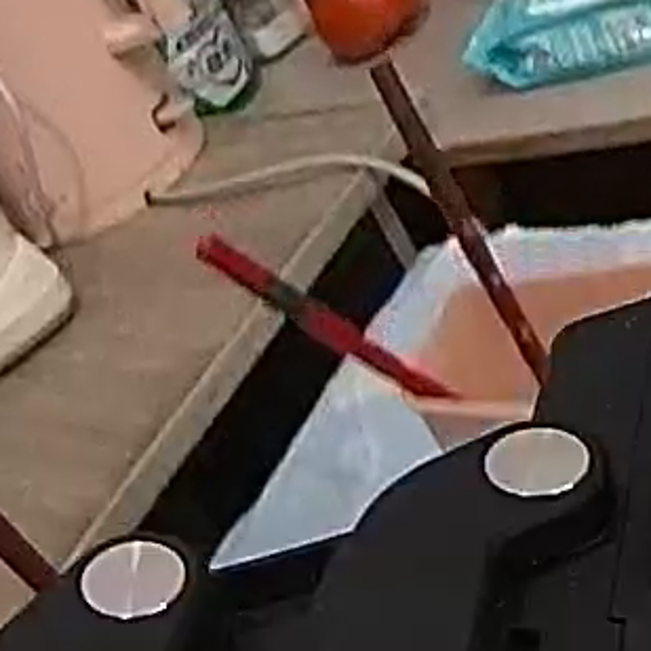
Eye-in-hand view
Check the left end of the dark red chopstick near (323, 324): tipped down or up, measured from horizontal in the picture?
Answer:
Up.
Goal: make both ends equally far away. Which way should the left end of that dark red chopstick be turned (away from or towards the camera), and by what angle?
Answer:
Turn it away from the camera by 23 degrees.
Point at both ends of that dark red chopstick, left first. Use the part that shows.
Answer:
(199, 240) and (449, 403)
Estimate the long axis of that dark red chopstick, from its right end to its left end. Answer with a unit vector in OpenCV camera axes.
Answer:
x=-0.78, y=-0.49, z=-0.39
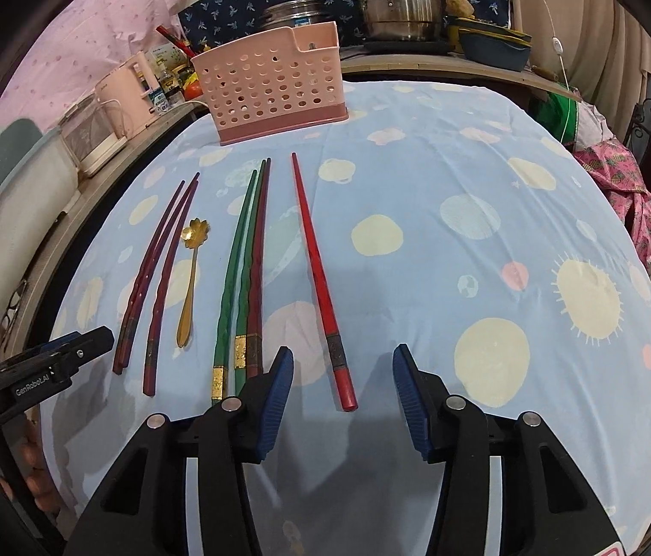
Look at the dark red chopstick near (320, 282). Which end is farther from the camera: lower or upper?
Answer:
Upper.
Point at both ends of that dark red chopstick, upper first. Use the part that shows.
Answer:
(292, 152) and (351, 411)
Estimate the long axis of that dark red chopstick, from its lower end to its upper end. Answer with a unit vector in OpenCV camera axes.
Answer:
x=-0.19, y=-0.78, z=0.59
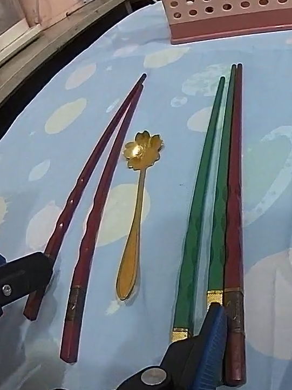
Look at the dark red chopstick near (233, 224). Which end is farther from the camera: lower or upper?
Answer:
Upper.
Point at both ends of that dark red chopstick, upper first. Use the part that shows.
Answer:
(238, 63) and (236, 385)
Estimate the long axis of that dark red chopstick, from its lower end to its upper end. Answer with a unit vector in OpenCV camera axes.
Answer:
x=0.17, y=-0.74, z=0.65
